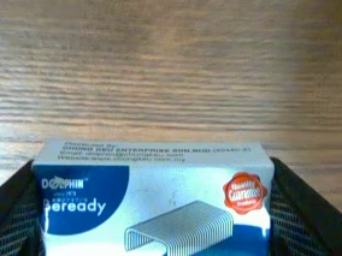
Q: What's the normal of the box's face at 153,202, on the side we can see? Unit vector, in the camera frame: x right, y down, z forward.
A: [0.02, 0.29, -0.96]
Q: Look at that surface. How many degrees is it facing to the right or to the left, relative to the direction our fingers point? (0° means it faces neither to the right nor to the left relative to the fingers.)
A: left by 1°
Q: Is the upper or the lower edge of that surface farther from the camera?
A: lower
